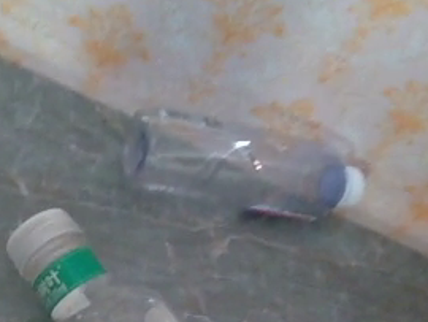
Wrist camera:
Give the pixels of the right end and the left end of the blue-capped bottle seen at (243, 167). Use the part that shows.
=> (363, 195) and (125, 141)
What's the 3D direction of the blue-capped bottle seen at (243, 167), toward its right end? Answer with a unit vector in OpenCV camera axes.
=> (0.86, 0.19, 0.48)
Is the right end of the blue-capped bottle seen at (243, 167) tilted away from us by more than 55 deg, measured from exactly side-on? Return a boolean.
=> false
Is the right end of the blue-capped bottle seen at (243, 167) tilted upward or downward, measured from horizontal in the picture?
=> downward
